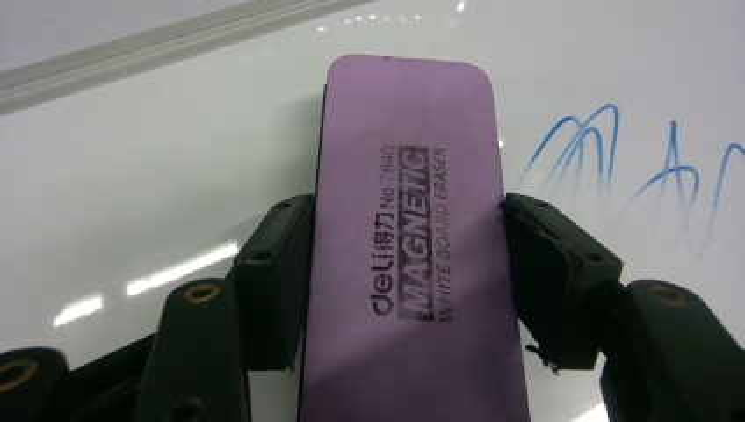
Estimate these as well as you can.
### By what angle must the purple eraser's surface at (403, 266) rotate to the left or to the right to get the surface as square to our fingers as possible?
turn it left by 5°

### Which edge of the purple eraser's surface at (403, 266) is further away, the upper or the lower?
upper

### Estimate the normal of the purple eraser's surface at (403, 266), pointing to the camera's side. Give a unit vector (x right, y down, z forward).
(0.06, -0.35, -0.93)

